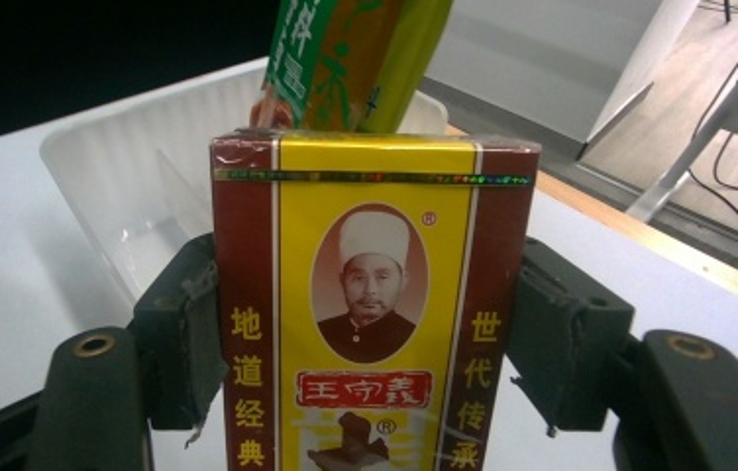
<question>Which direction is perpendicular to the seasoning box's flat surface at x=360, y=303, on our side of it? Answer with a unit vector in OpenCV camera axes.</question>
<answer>x=0.11, y=0.28, z=-0.95</answer>
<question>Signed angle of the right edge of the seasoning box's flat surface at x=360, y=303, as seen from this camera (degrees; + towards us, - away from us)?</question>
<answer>-6</answer>
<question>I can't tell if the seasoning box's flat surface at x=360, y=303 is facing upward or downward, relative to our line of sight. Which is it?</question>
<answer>Downward</answer>
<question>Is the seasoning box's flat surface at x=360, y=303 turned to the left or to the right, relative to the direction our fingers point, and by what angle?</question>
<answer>0 degrees</answer>
